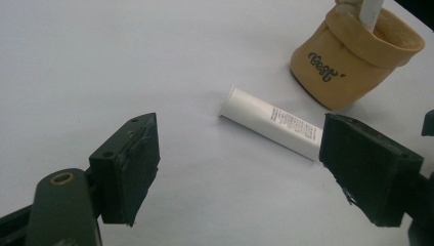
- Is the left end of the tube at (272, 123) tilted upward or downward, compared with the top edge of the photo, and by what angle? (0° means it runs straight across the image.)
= 26 deg up
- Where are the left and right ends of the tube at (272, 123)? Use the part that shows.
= (225, 100) and (324, 148)
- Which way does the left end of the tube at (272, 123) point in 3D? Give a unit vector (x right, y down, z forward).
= [-0.90, -0.43, -0.02]
